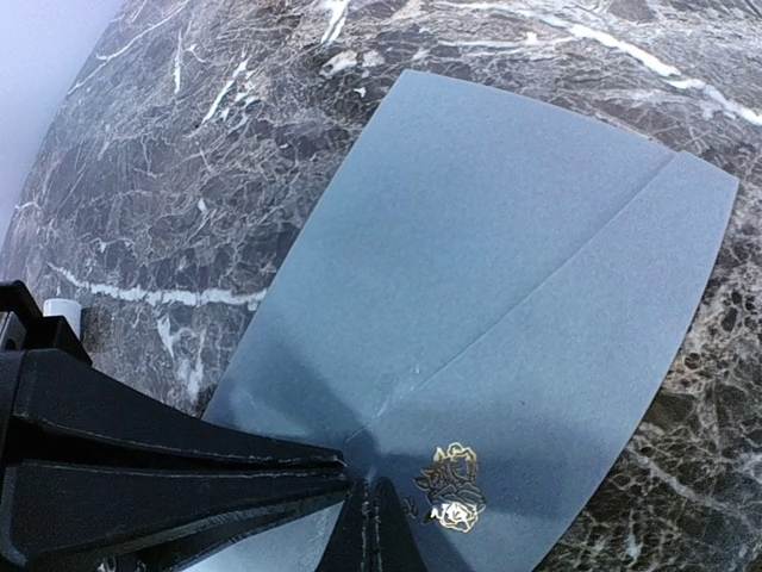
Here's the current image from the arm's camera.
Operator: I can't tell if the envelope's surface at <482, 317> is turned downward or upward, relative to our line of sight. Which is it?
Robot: Up.
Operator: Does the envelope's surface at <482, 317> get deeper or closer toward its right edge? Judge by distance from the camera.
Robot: Closer.
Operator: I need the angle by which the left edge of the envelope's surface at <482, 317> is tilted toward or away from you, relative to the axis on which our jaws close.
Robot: 27 degrees away.
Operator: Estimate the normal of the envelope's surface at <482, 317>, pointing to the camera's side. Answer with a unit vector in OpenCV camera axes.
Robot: [-0.43, -0.24, -0.87]
